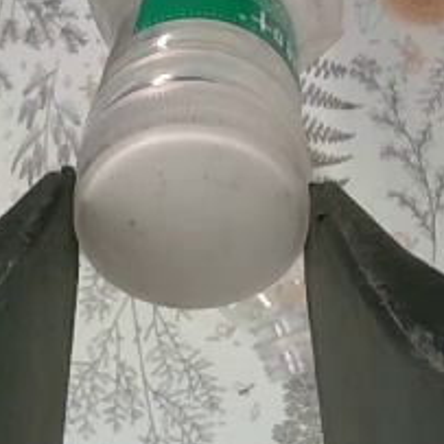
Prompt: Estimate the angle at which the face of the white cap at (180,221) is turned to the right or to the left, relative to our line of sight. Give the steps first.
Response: Normal (right, down, forward): x=0.01, y=0.57, z=-0.82
Result: to the left by 2°

